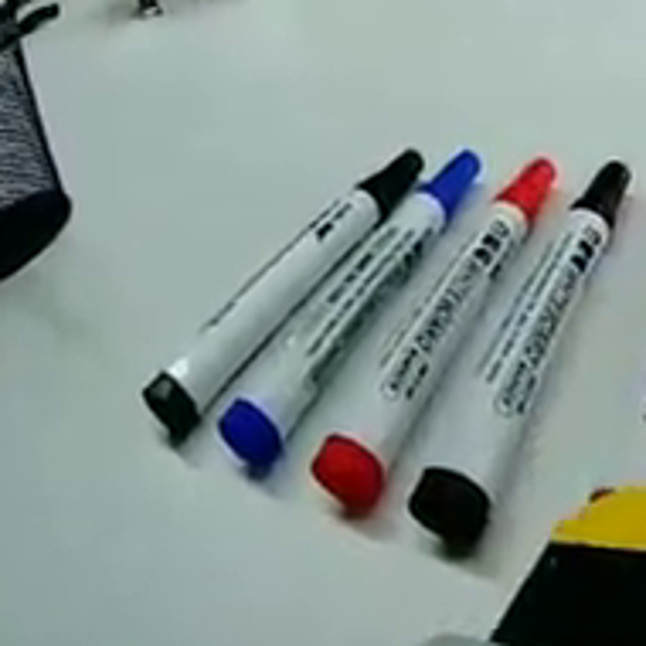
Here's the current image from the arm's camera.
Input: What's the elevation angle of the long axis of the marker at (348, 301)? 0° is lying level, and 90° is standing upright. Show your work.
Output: Ends: lower (232, 452); upper (476, 156)
Axis, upper to lower (right, down, forward): [-0.56, 0.63, -0.55]
Up: [-0.32, -0.77, -0.55]
Result: 0°
